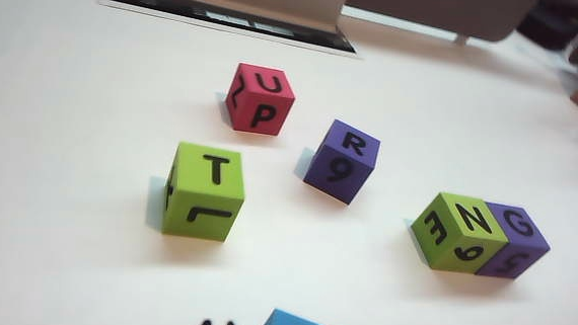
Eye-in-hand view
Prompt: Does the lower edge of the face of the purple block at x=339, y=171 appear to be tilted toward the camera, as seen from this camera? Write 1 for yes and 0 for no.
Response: 0

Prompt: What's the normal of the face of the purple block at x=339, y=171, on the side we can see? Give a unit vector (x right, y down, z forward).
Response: [-0.26, 0.53, -0.81]

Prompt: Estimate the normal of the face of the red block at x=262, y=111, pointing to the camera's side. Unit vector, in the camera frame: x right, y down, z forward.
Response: [0.25, 0.69, -0.68]

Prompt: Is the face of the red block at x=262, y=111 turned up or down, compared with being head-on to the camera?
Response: down

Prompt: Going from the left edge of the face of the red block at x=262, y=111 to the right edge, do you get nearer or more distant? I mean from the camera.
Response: more distant

